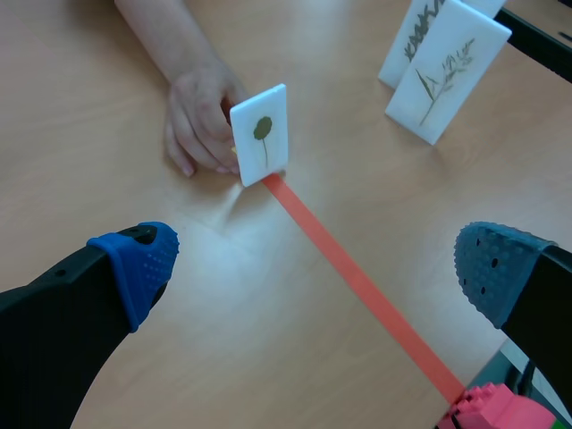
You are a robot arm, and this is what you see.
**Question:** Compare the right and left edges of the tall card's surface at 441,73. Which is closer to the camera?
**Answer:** The right edge

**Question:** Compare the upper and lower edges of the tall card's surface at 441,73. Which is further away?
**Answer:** The lower edge

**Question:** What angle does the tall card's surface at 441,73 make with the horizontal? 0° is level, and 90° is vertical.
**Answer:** 88°

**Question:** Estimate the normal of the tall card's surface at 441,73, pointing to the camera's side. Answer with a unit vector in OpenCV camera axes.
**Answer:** x=-0.65, y=0.52, z=-0.55

